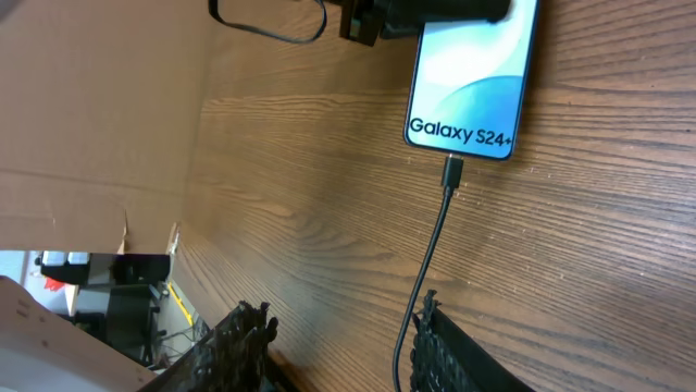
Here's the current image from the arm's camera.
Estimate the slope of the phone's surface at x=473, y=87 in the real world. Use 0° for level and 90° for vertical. 35 degrees.
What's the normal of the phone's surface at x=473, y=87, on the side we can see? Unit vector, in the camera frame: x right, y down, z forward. (-0.22, -0.04, -0.97)
